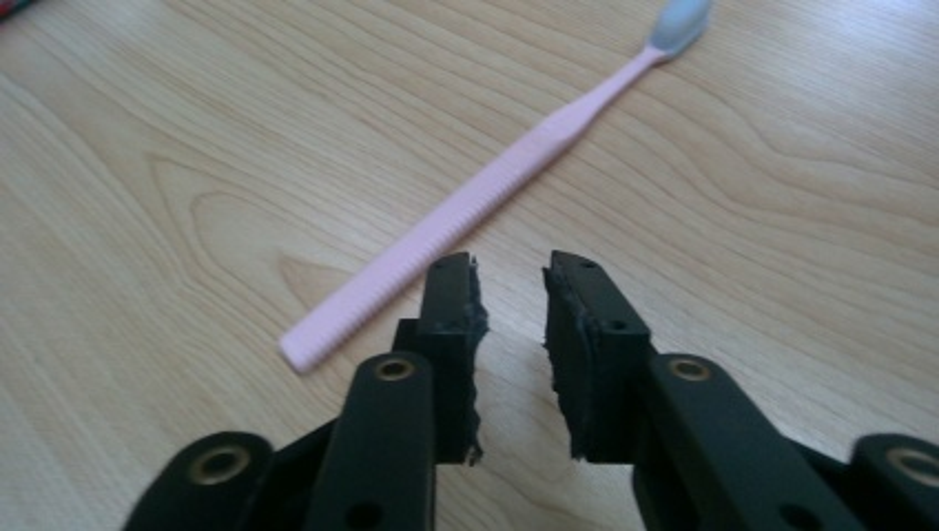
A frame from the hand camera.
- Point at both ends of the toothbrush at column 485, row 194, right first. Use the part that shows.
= column 712, row 4 and column 287, row 360
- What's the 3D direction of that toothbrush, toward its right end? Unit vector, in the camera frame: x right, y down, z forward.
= [0.72, -0.64, 0.28]
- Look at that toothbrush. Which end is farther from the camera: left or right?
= the right end
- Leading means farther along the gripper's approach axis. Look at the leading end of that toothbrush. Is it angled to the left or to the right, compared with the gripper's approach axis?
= to the right
